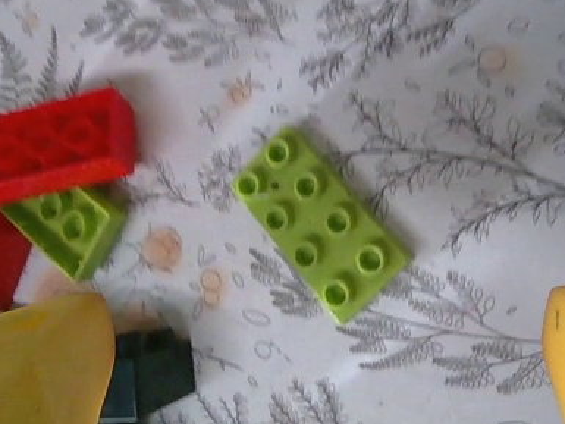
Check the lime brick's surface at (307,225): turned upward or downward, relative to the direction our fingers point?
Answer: upward
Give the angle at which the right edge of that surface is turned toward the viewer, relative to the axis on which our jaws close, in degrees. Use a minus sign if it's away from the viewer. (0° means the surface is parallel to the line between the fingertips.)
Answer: 22
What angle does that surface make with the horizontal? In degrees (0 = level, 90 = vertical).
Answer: 2°
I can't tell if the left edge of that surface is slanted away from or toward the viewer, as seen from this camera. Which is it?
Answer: away from the viewer
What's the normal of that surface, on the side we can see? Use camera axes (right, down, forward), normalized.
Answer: [-0.45, -0.02, -0.90]
